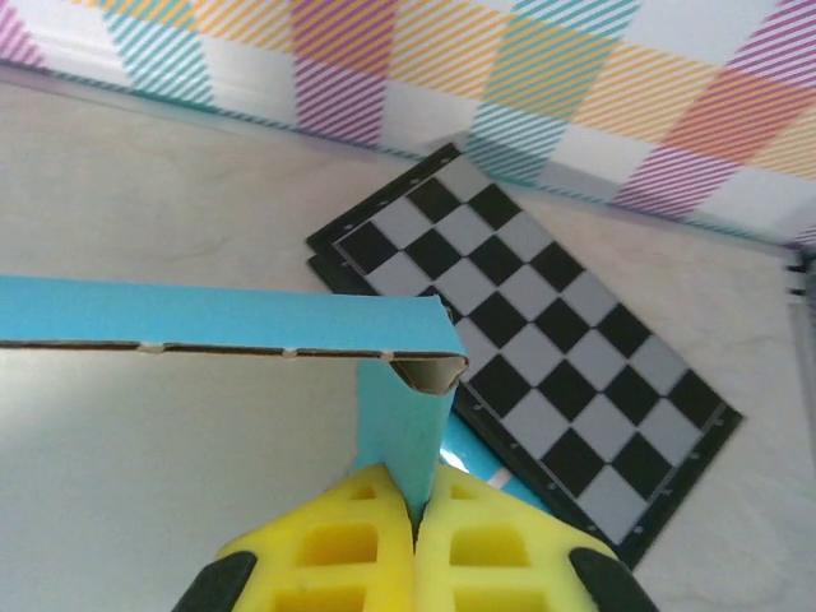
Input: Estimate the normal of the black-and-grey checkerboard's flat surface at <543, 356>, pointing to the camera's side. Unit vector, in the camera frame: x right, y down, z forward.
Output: x=0.15, y=-0.39, z=-0.91
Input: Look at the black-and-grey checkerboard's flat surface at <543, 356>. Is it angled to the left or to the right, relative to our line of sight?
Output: right
